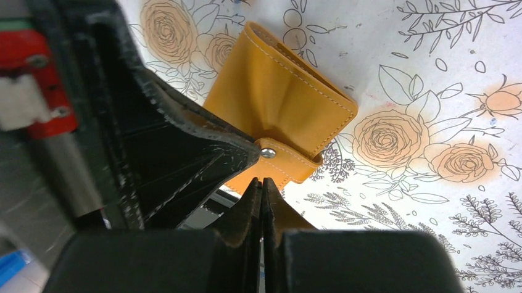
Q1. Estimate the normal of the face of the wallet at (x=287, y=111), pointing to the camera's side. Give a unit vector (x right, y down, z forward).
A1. x=-0.24, y=0.57, z=-0.79

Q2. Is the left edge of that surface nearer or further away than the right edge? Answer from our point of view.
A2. further away

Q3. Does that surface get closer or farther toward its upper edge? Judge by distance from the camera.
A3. closer

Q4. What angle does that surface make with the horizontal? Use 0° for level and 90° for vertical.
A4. 6°

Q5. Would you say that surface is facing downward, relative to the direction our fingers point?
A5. no

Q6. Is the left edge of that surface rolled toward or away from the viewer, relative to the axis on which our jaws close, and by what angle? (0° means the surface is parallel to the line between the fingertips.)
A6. away by 13°

